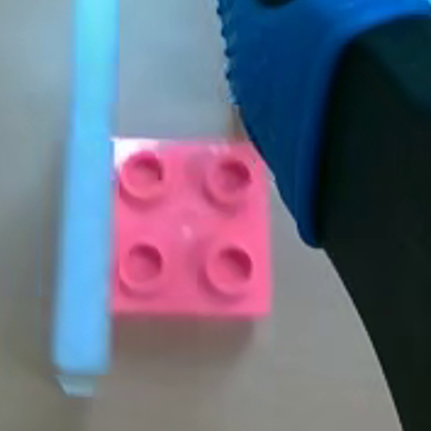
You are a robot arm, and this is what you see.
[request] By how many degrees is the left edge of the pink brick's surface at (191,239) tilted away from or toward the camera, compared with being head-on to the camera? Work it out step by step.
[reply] Normal (right, down, forward): x=0.15, y=-0.14, z=-0.98
Result: Toward the camera by 7°.
